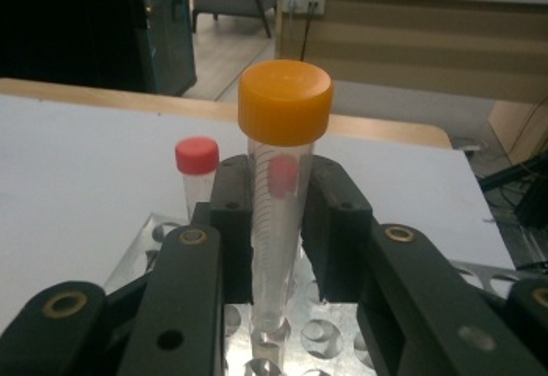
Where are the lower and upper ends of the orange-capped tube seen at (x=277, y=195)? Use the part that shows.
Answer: (x=266, y=332) and (x=287, y=60)
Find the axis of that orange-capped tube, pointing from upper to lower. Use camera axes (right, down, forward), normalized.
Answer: [-0.05, 0.72, 0.69]
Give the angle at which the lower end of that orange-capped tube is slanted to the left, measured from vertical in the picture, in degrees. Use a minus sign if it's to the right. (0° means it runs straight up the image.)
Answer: 4
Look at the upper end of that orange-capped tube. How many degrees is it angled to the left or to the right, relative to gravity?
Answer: right by 1 deg
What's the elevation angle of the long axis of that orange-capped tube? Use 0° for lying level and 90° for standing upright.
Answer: 85 deg
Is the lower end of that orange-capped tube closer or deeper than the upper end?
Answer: deeper
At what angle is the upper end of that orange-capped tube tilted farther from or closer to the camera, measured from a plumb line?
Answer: closer by 5 deg
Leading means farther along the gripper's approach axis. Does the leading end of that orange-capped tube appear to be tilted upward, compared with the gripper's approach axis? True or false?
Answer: false
